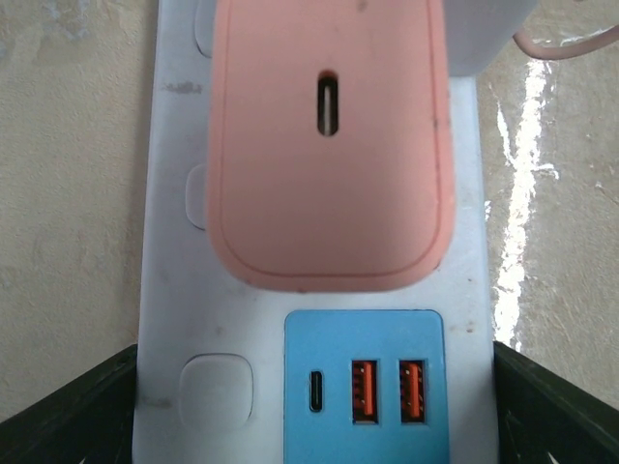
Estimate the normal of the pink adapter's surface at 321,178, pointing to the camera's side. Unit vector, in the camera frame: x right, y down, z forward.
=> x=-0.01, y=-0.10, z=-1.00
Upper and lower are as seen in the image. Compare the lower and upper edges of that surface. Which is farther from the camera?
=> upper
